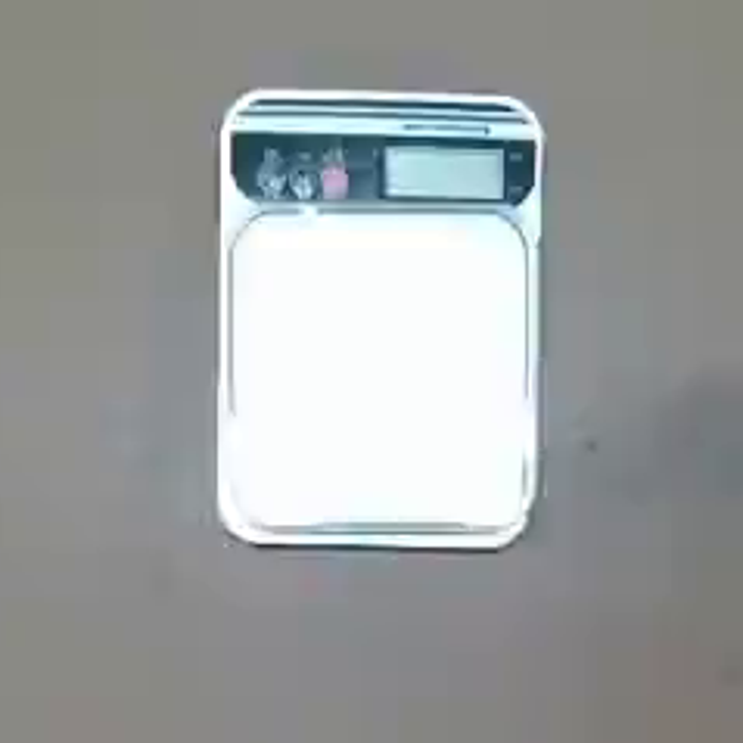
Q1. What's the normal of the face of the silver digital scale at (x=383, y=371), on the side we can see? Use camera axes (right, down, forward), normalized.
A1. x=-0.03, y=-0.17, z=-0.99

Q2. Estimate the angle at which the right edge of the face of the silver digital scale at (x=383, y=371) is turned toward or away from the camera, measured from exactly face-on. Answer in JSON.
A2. {"direction": "toward", "degrees": 1}

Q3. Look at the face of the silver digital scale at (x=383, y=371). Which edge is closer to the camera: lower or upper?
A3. lower

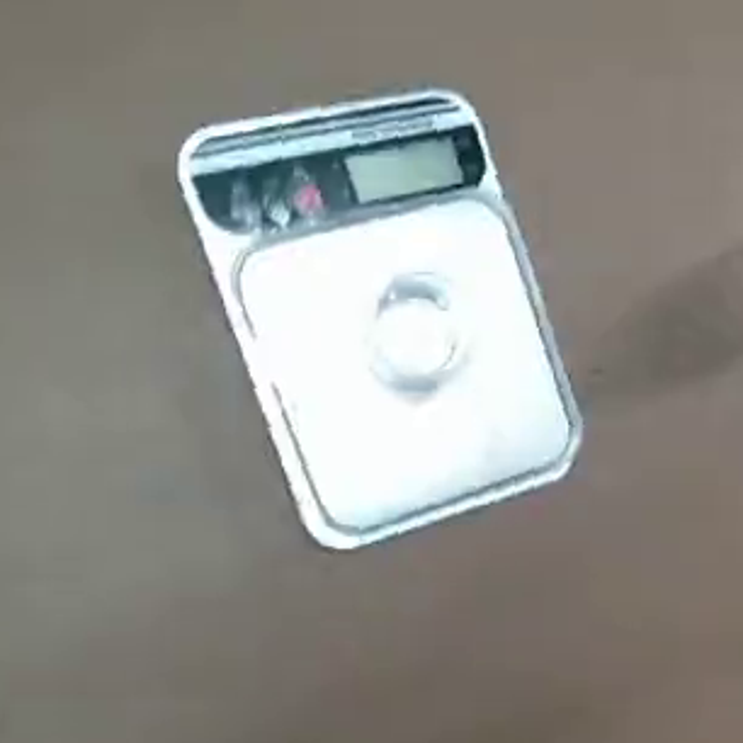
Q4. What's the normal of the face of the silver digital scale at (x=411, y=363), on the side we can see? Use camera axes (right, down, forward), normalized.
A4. x=0.08, y=-0.09, z=-0.99

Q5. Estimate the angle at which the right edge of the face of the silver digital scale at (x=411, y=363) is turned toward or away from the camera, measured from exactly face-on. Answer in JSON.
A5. {"direction": "away", "degrees": 7}

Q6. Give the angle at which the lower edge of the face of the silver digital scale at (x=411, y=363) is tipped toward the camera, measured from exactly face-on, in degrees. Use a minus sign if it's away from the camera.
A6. 6

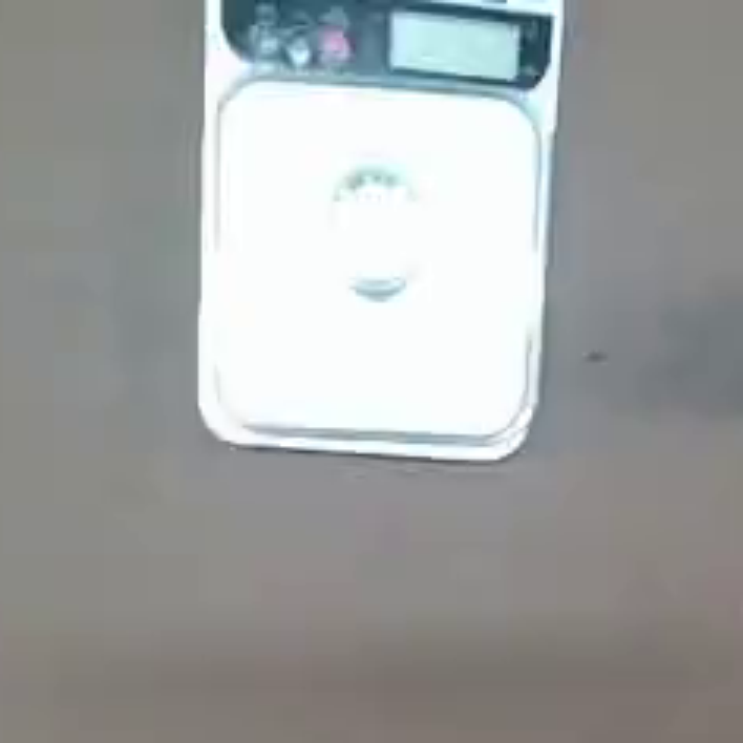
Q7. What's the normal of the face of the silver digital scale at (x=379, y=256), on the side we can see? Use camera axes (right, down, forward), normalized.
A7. x=-0.03, y=-0.04, z=-1.00

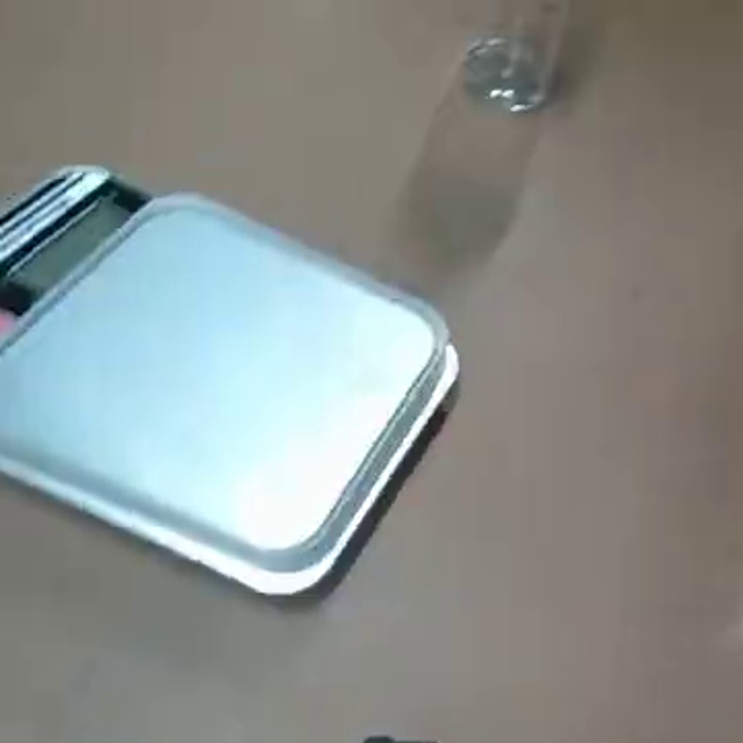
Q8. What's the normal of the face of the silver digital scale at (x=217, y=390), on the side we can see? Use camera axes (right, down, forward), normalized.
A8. x=0.00, y=-0.53, z=-0.85

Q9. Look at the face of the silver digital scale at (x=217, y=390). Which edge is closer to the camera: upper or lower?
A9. lower

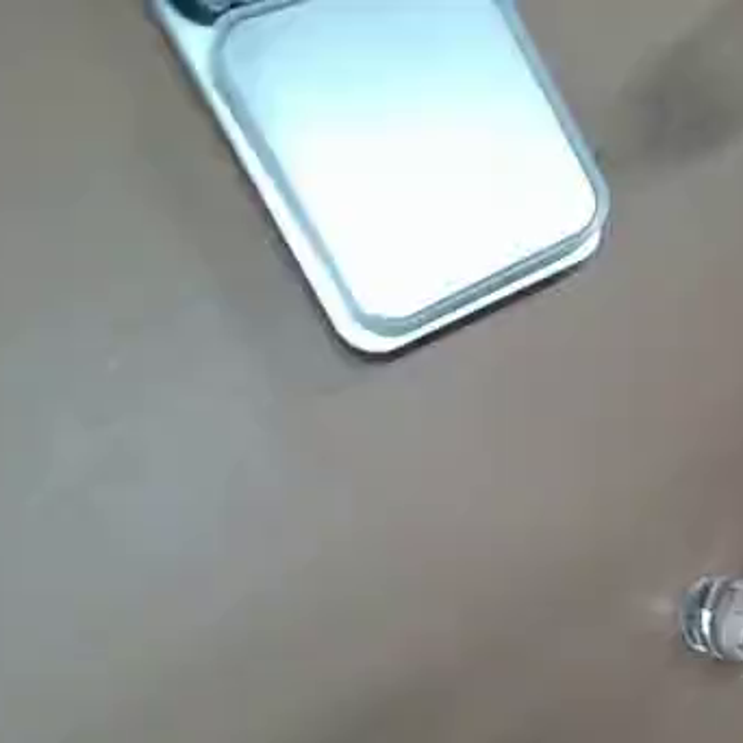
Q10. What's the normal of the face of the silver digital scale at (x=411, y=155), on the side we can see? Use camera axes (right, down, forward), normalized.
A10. x=0.13, y=-0.17, z=-0.98

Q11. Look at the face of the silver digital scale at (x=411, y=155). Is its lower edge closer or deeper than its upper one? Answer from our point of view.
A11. closer

